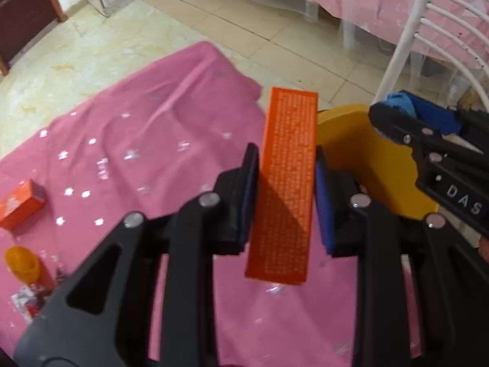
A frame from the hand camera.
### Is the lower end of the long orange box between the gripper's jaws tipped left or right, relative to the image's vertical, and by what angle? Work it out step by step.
Ends: lower <277, 284>; upper <294, 88>
Result: left by 5°

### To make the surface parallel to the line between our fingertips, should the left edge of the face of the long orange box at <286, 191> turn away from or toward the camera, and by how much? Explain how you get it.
Normal (right, down, forward): [-0.07, -0.25, -0.97]
Line between the fingertips: [0.99, 0.03, -0.14]
Result: turn it away from the camera by 3°

